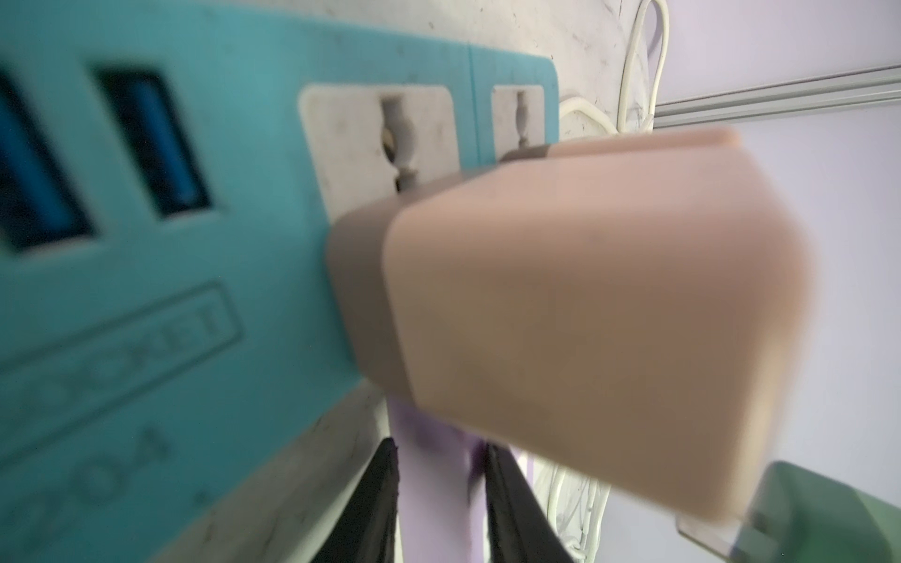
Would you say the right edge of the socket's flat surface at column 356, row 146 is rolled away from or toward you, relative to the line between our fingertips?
away

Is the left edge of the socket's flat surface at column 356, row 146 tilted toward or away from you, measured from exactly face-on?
toward

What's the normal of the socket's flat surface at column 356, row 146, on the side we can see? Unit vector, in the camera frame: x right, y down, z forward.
[0.80, 0.12, -0.59]

